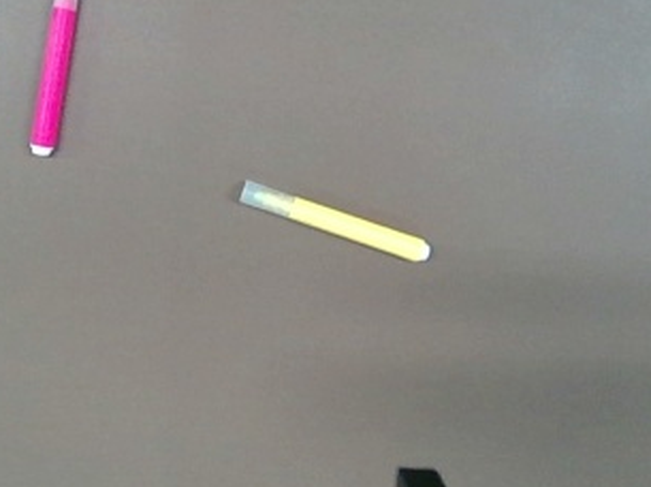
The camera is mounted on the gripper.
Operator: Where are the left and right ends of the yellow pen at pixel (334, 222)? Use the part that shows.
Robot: (242, 191) and (429, 253)
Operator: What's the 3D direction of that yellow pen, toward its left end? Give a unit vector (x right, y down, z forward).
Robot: [-0.94, -0.31, -0.14]
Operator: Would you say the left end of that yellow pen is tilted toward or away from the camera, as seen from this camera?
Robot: Toward.
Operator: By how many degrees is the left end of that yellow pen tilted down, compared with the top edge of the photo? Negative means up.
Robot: -18
